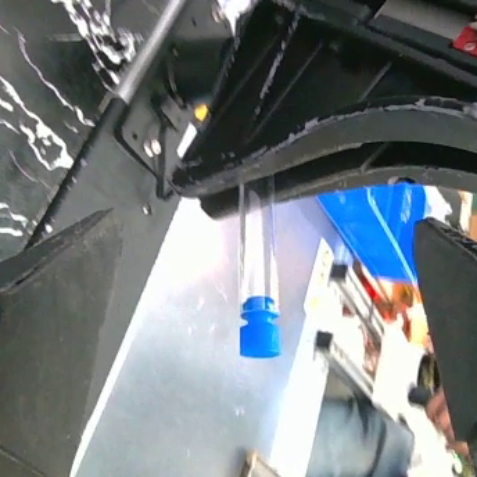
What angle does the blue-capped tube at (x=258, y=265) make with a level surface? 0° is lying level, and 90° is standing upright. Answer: 19°
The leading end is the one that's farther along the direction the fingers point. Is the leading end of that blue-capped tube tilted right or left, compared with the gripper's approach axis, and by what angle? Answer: 3° left
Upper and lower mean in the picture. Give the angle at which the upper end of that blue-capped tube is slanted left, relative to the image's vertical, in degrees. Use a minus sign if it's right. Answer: 2
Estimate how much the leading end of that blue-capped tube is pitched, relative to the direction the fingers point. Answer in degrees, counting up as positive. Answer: 1
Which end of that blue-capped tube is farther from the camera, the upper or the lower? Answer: the upper end
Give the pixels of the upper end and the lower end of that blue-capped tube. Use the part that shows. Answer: (x=255, y=178) and (x=261, y=358)
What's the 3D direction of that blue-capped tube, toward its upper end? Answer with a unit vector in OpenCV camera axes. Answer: x=-0.01, y=-0.86, z=0.51
